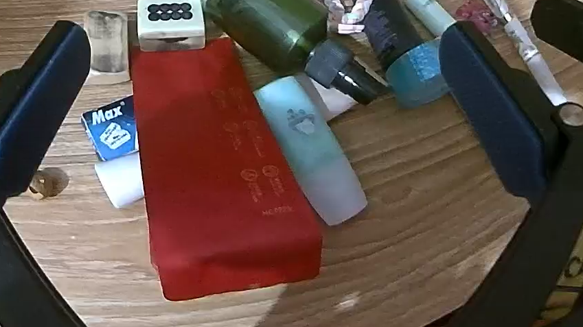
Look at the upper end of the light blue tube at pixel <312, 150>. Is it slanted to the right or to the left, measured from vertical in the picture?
To the left.
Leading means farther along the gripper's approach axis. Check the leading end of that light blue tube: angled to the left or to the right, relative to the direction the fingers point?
To the left.
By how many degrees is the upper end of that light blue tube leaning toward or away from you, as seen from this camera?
0°.
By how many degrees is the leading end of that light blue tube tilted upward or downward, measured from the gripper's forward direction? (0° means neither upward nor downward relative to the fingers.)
38° upward.
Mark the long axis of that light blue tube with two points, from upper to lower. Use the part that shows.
<276, 79> and <349, 219>
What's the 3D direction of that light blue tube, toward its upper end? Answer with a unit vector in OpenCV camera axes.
x=-0.43, y=-0.90, z=-0.01
